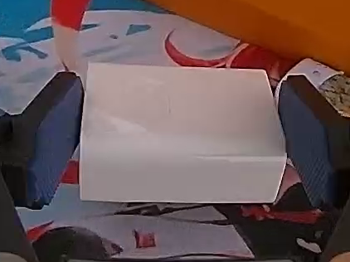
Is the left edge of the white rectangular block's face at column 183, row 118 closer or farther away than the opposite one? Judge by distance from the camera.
Closer
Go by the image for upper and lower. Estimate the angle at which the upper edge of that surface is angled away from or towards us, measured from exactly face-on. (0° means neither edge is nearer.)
45 deg away
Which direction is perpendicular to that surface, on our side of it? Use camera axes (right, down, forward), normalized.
x=0.17, y=-0.68, z=-0.71
